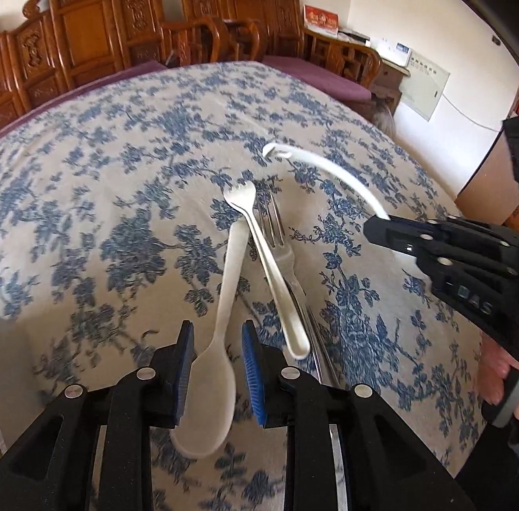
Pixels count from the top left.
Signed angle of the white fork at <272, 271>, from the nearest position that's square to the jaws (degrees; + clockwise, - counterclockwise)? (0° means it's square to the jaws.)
-21
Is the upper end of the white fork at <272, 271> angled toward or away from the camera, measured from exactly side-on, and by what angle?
Away from the camera by 14 deg
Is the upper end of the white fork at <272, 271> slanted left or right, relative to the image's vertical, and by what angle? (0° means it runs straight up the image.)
Left by 21 deg
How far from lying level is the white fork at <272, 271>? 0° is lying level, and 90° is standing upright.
10 deg
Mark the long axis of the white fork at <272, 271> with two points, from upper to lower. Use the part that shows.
<235, 185> and <303, 358>
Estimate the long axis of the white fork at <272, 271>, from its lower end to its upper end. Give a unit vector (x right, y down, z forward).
(-0.35, -0.89, 0.28)
